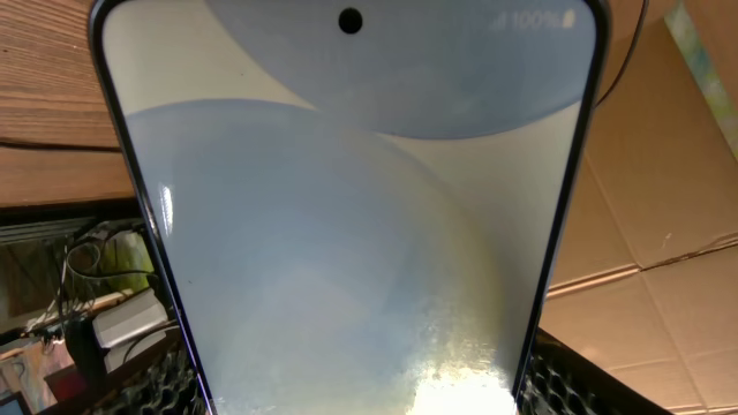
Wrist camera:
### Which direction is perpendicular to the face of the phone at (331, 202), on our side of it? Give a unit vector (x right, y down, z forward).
x=0.03, y=0.38, z=-0.92

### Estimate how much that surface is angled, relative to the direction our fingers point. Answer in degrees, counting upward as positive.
3

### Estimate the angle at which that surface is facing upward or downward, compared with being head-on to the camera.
22° downward

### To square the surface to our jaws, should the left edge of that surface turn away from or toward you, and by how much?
turn it 2° away from me

